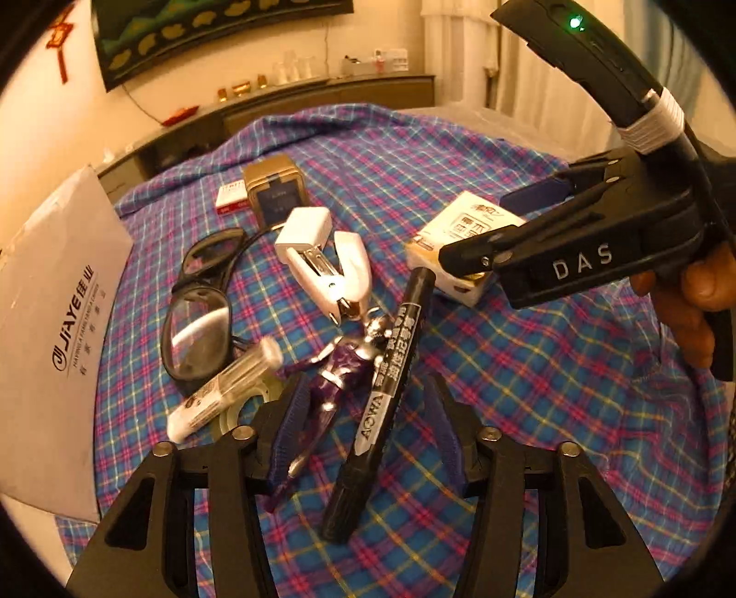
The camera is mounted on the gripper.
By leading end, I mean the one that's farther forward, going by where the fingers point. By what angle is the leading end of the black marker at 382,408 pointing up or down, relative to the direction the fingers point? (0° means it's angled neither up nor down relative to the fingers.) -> Up by 46°.
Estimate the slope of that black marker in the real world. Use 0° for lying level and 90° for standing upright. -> 6°.
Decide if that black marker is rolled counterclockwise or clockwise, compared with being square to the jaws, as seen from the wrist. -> Clockwise.
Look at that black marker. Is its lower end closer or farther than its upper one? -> Closer.
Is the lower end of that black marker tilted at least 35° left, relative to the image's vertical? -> No.
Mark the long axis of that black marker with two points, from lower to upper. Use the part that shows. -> 330,542 and 425,268
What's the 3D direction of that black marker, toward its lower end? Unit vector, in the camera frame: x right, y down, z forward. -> (-0.32, 0.81, -0.48)
